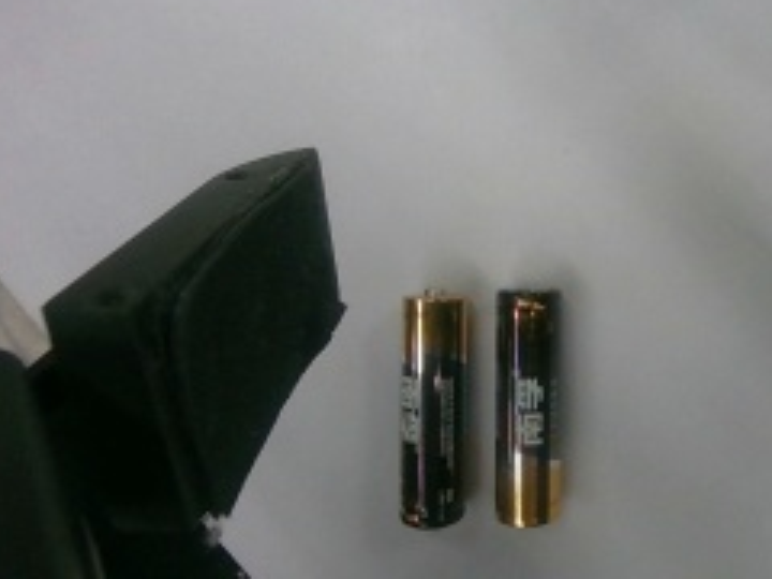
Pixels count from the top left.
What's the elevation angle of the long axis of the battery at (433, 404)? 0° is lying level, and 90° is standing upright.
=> 2°.
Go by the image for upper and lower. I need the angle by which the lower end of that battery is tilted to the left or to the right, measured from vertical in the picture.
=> 1° left.
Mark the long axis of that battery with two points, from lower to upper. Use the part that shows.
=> (431, 527) and (436, 291)
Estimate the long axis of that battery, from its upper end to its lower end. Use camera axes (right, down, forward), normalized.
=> (-0.01, 1.00, 0.05)
